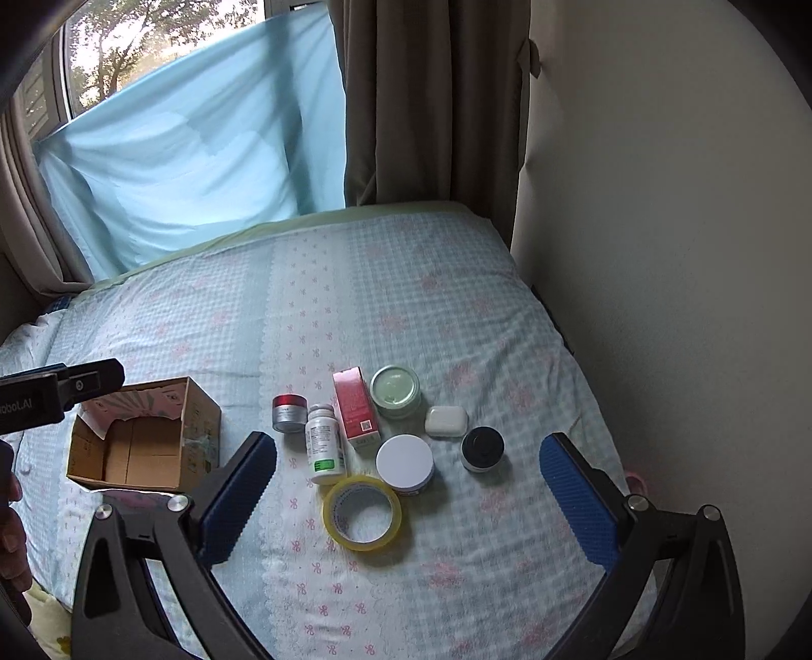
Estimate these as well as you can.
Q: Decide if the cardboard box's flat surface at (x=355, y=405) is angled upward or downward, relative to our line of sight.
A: Up.
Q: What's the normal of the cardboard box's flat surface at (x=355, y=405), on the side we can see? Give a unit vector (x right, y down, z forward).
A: [-0.04, -0.60, -0.80]
